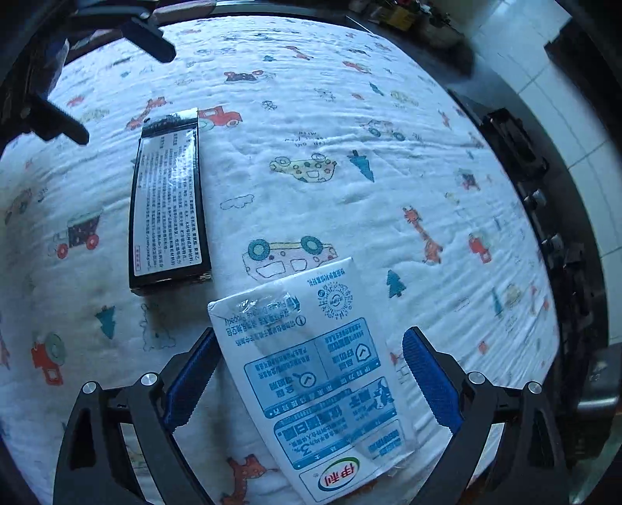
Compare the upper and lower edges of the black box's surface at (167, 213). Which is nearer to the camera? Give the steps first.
Normal (right, down, forward): (0.29, -0.35, -0.89)
Result: Lower
